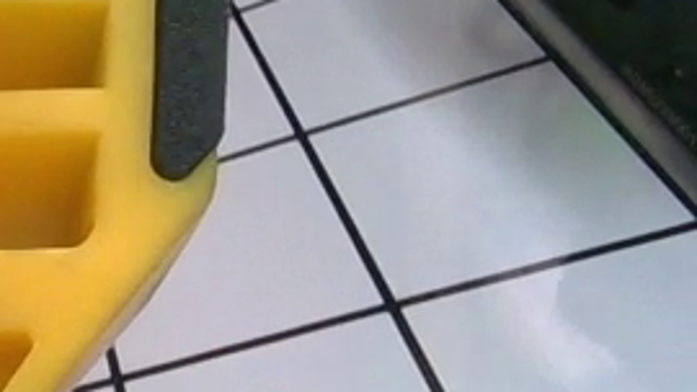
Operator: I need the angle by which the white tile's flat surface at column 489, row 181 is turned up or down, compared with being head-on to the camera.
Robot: Up by 45 deg.
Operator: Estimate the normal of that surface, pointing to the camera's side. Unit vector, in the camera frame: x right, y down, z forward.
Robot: x=-0.08, y=-0.70, z=-0.71
